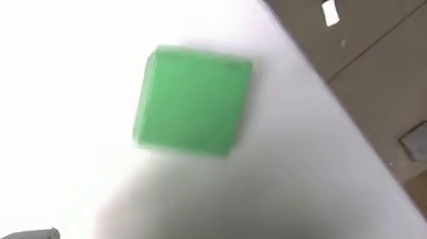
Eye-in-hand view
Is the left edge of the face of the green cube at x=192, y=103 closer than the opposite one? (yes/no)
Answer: Yes.
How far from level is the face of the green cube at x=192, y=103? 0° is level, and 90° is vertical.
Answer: 2°.
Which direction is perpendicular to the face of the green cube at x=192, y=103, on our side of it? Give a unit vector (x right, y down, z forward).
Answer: [0.26, 0.01, -0.97]
